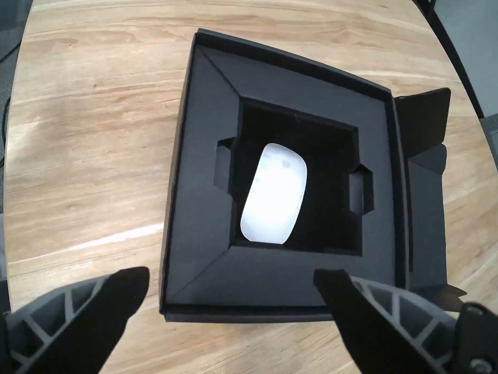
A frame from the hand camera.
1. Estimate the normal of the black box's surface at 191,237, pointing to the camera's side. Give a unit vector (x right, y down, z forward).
(0.35, -0.23, -0.91)
